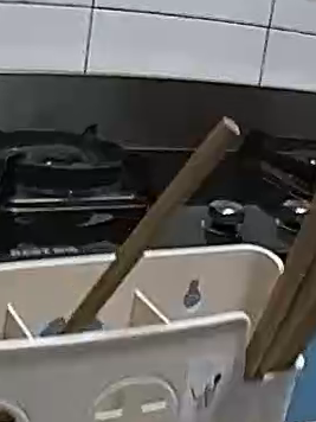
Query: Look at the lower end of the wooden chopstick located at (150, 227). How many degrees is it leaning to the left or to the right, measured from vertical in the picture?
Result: to the left by 38°
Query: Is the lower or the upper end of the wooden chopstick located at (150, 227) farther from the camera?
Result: the lower end
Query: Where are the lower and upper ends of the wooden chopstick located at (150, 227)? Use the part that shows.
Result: (67, 333) and (233, 122)
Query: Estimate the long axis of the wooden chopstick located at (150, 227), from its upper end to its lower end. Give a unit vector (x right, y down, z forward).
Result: [-0.61, 0.77, 0.19]
